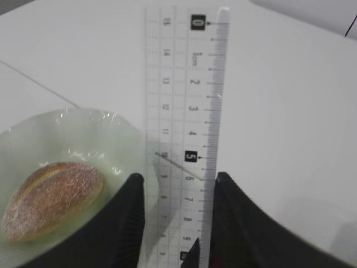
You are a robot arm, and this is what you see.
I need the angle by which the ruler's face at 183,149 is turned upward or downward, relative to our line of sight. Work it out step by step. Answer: Normal (right, down, forward): (-0.17, 0.31, -0.93)
Result: Downward by 22°.
